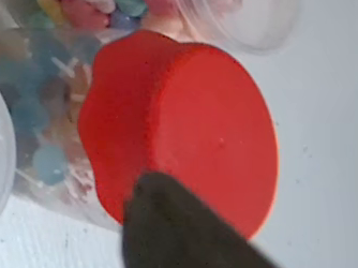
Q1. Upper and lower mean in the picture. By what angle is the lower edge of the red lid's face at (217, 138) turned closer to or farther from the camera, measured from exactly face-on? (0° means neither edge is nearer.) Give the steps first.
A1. Normal (right, down, forward): (0.75, 0.06, -0.66)
Result: farther from the camera by 5°

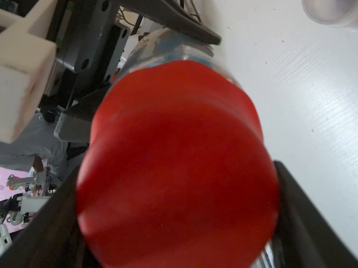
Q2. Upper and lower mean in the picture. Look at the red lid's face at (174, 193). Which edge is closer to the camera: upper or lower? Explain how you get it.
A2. Normal (right, down, forward): (0.08, 0.38, -0.92)
Result: the upper edge

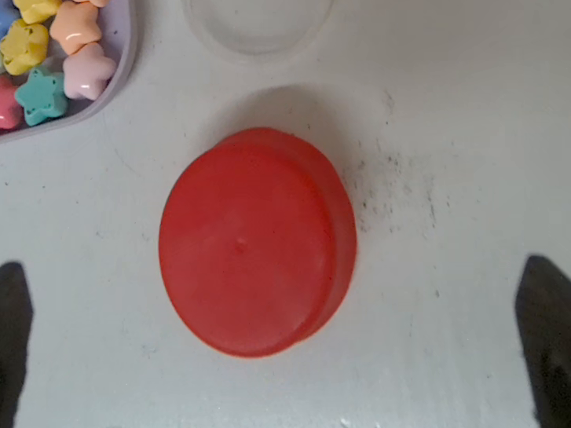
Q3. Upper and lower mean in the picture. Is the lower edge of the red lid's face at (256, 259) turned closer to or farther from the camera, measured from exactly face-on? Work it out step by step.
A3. Normal (right, down, forward): (-0.18, 0.11, -0.98)
Result: farther from the camera

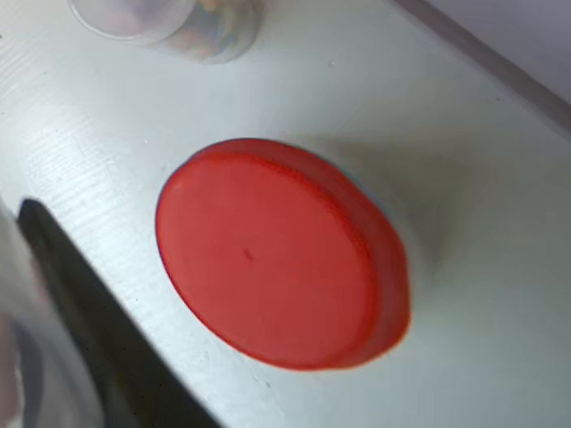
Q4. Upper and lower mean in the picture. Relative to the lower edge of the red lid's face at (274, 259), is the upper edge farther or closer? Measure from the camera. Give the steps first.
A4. Normal (right, down, forward): (-0.21, 0.11, -0.97)
Result: closer

